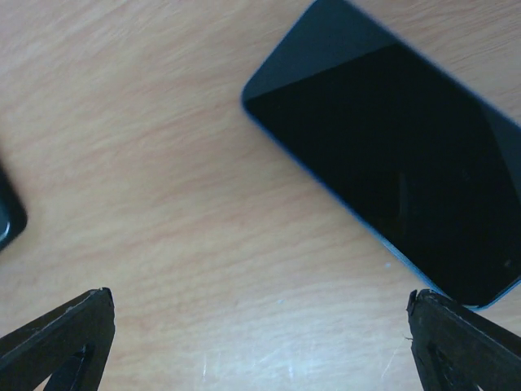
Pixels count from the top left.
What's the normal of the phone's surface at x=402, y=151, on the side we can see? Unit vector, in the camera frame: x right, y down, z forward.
(-0.31, 0.01, -0.95)
